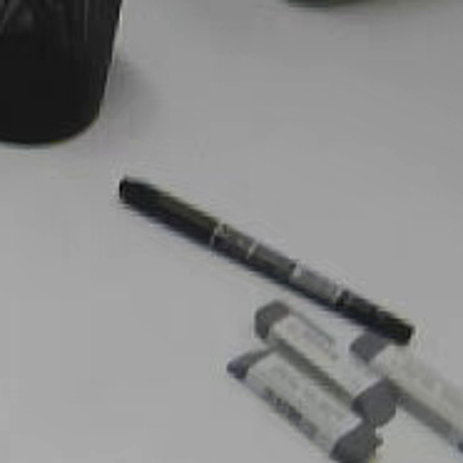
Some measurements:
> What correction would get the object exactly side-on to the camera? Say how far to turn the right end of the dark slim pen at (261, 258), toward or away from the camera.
Turn it 11° away from the camera.
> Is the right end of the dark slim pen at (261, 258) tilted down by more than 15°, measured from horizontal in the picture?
Yep.
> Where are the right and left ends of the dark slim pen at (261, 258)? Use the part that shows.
(411, 336) and (119, 184)
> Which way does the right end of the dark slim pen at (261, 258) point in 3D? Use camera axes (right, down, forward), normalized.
[0.85, 0.48, -0.22]
